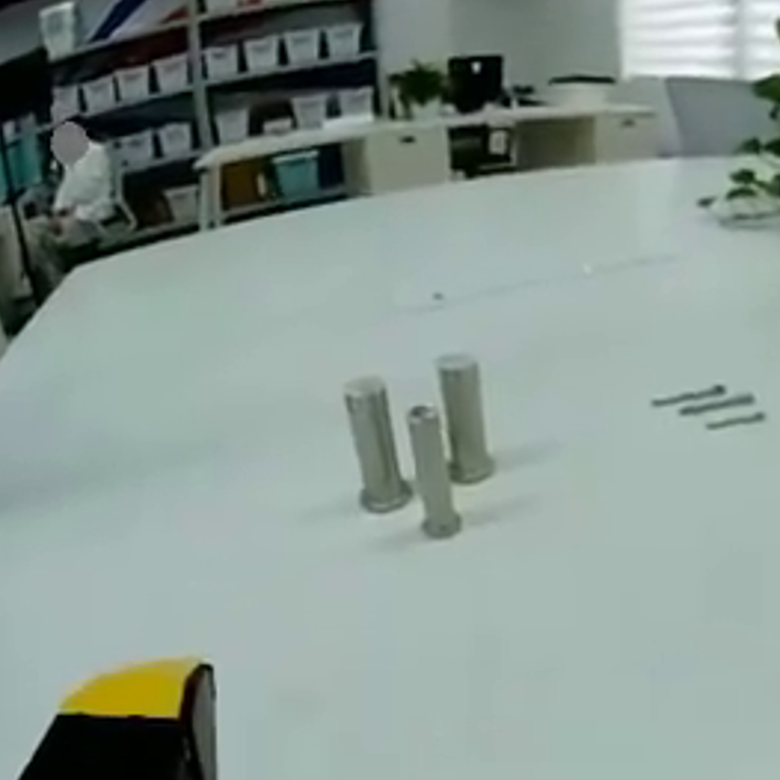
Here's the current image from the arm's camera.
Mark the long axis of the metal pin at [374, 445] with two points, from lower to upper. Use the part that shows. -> [389, 511] and [361, 378]
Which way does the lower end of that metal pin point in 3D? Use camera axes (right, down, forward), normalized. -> (0.15, 0.89, 0.44)
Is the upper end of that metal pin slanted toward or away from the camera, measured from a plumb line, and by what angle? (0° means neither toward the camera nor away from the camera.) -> 2° away
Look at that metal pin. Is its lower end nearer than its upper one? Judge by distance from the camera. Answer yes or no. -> no
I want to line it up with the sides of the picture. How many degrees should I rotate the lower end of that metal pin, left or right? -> turn it 12° left
